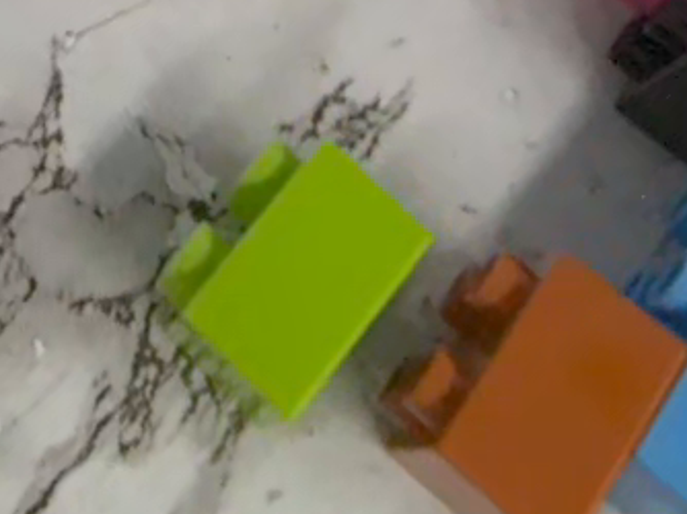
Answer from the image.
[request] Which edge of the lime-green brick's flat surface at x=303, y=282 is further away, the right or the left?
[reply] the right edge
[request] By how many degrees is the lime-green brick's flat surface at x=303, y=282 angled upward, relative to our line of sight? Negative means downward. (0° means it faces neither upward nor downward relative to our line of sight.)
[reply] 5
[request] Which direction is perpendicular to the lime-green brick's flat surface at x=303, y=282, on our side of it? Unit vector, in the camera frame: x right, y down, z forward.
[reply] (0.22, -0.09, -0.97)
